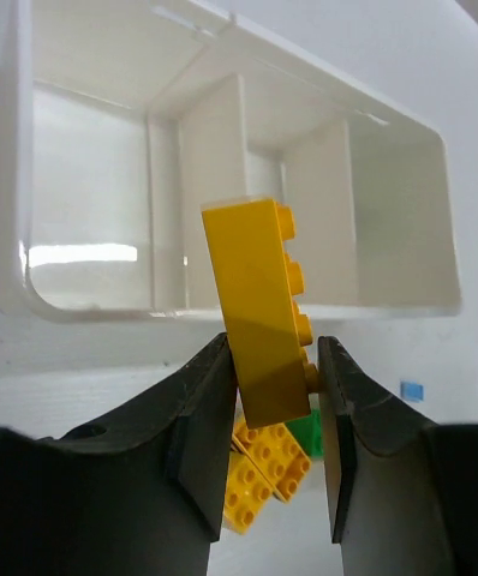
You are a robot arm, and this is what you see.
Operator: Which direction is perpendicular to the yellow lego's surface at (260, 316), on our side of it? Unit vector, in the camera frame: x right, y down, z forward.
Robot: [0.00, 0.22, -0.98]
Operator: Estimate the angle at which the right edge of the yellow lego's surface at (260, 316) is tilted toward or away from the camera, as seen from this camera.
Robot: Away by 3°
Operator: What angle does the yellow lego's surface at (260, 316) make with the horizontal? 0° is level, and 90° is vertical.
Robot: 43°
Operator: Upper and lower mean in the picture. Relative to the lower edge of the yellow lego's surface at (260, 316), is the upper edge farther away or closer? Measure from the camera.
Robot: Closer
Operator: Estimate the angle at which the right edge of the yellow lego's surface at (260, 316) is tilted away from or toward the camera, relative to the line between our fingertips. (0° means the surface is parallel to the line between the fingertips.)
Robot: Away by 8°
